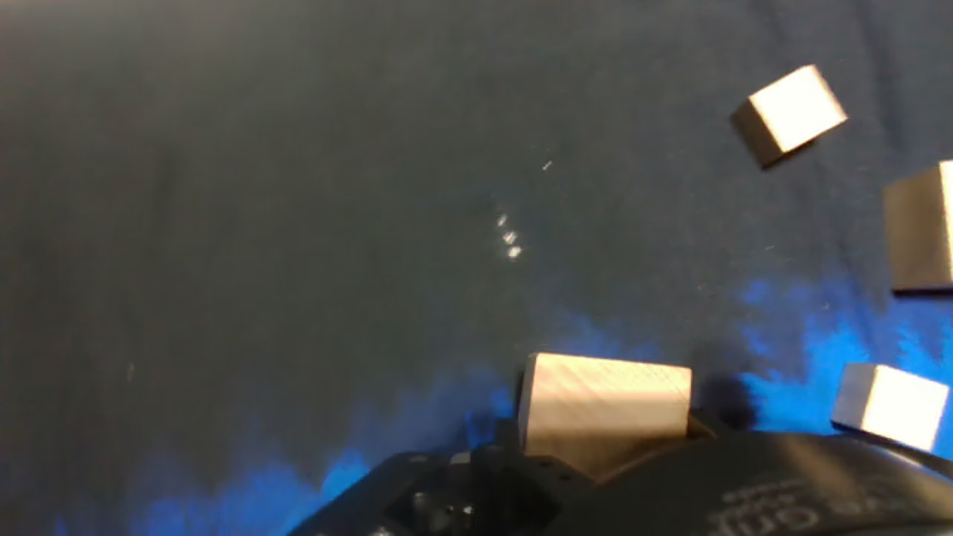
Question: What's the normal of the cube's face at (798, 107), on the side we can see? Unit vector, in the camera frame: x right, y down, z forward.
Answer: [-0.05, -0.08, -1.00]

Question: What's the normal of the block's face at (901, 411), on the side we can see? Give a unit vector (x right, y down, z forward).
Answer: [-0.06, -0.11, -0.99]

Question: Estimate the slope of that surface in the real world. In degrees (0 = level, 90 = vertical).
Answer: 1 degree

